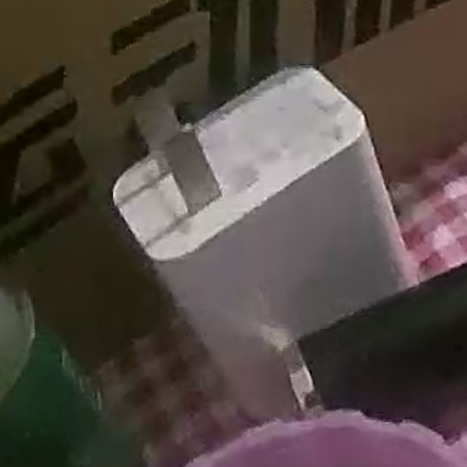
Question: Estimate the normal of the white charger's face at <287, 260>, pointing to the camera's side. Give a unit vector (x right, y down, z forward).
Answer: (0.41, 0.50, -0.76)

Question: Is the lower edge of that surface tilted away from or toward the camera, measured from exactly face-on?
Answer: away

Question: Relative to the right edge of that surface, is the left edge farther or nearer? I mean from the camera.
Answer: nearer

